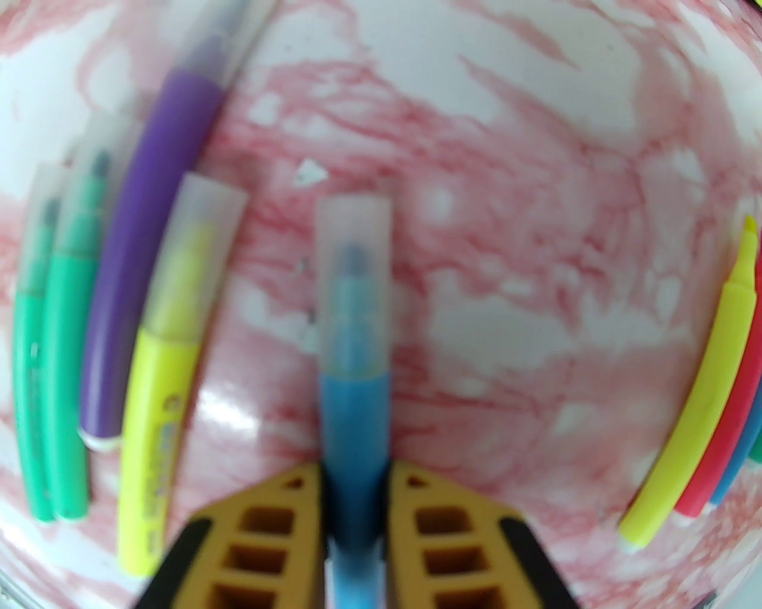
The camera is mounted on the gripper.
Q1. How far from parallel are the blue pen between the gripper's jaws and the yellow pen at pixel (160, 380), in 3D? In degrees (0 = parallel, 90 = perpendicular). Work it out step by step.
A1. Ends: upper (354, 194); lower (354, 608)
Axis, lower to upper (right, down, forward): [0.01, -0.99, -0.13]
Other ends: upper (217, 182); lower (140, 576)
Other axis, lower to upper: [0.35, -0.93, -0.09]
Result: 20°.

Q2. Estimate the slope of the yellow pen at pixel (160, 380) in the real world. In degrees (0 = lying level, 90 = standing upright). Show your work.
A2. Ends: lower (140, 576); upper (217, 182)
Axis, upper to lower (right, down, forward): [-0.35, 0.93, 0.09]
Up: [0.04, 0.16, -0.99]
Result: 2°.

